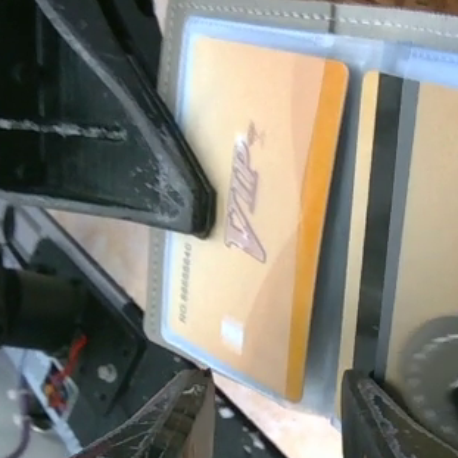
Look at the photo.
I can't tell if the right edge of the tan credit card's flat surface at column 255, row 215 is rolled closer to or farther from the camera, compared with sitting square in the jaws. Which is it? closer to the camera
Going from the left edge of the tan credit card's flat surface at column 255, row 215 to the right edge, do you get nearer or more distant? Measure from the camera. nearer
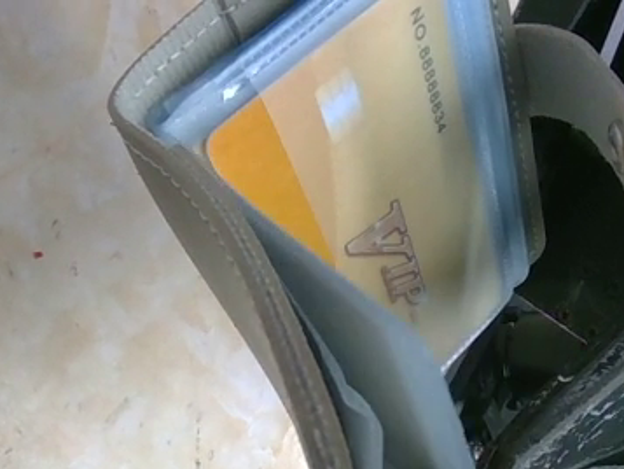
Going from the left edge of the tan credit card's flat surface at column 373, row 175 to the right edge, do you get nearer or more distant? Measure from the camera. more distant
